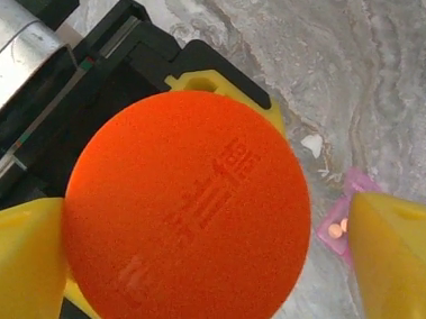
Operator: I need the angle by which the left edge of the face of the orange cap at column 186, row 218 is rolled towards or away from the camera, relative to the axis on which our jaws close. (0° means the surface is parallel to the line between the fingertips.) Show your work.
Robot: Normal (right, down, forward): (0.09, -0.08, -0.99)
Line between the fingertips: (1.00, -0.02, 0.01)
Result: towards the camera by 5 deg
